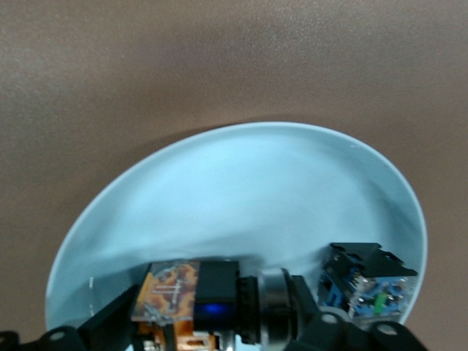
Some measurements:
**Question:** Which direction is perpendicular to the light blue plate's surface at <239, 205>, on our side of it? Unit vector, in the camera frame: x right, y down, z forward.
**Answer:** [0.19, 0.35, -0.92]

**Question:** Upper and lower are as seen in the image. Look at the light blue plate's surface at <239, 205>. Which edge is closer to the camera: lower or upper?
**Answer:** The upper edge

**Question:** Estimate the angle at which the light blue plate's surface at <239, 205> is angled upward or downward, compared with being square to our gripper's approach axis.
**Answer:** Downward by 17°

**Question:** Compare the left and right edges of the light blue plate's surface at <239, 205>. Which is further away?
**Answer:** The right edge

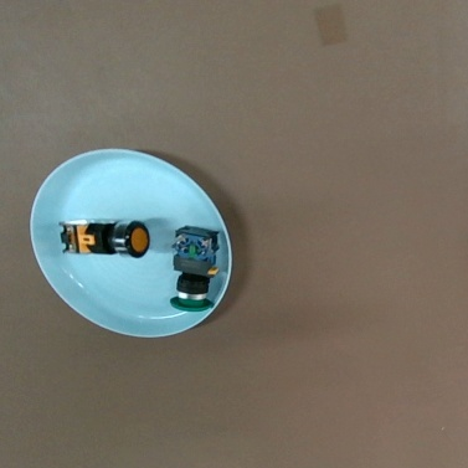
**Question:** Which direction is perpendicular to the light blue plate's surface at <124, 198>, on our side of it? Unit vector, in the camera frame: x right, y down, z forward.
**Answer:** [-0.26, 0.22, -0.94]

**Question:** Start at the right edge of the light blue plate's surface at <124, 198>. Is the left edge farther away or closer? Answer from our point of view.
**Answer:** Farther away

